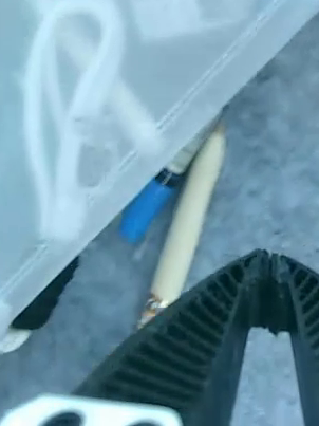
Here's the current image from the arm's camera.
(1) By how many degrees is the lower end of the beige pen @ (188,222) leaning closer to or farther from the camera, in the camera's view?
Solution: Farther from the camera by 4°.
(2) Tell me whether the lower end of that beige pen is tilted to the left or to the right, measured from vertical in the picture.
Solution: To the left.
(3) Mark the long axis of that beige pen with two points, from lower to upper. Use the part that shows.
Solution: (151,328) and (221,124)
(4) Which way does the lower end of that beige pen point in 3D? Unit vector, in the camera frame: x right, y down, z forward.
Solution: x=-0.31, y=0.95, z=0.07
